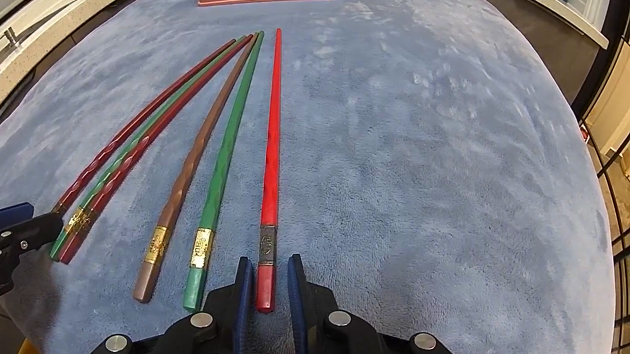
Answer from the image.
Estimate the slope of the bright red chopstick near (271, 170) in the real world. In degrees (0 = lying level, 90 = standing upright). 1°.
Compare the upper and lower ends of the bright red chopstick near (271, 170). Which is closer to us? Lower.
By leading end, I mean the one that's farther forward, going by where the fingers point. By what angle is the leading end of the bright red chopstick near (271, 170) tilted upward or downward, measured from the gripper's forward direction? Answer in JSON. {"direction": "up", "degrees": 45}
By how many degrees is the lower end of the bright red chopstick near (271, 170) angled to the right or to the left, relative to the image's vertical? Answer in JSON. {"direction": "left", "degrees": 3}
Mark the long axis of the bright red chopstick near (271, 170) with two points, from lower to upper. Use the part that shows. (264, 312) and (279, 28)
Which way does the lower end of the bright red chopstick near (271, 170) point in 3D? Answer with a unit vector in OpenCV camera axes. (0.04, 0.82, -0.57)
